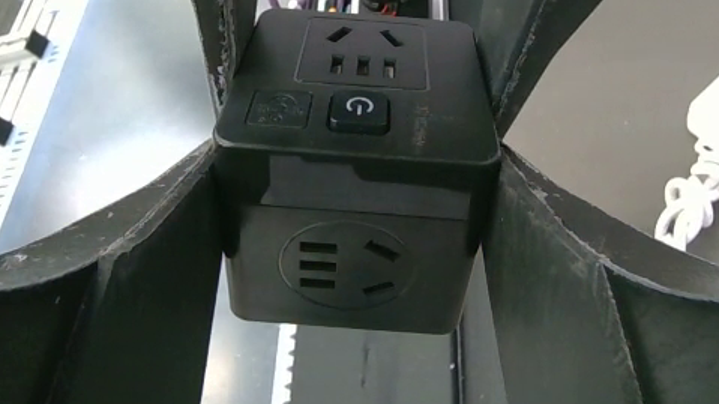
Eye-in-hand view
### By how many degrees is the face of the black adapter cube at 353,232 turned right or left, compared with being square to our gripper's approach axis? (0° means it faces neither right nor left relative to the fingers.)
Left by 2°.

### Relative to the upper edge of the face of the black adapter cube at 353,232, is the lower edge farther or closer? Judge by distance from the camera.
Farther.

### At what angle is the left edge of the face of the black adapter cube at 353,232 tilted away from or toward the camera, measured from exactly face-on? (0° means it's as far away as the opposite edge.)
Away by 5°.

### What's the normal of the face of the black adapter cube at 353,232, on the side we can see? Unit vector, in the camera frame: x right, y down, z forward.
x=-0.05, y=0.71, z=-0.71

